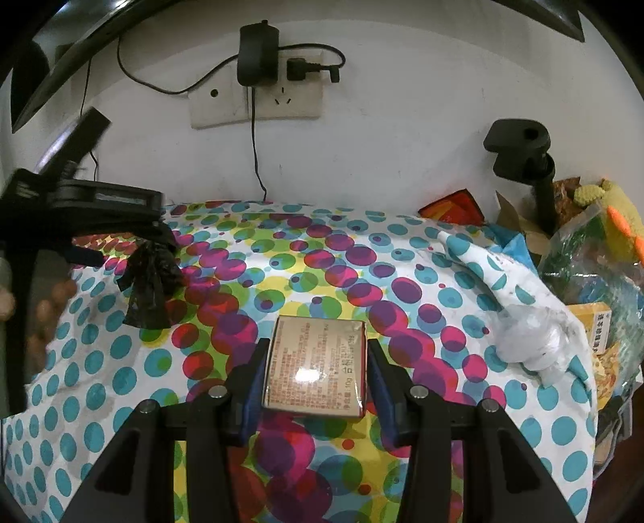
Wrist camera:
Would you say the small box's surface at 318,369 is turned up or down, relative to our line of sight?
Up.
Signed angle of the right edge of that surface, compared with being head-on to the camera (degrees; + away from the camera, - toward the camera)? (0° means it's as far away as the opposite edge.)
-1
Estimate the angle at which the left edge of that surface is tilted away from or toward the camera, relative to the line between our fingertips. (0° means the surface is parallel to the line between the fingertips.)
2° away from the camera.
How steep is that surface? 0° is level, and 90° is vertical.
10°.
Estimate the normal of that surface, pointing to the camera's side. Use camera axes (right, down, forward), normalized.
[-0.01, -0.66, -0.75]
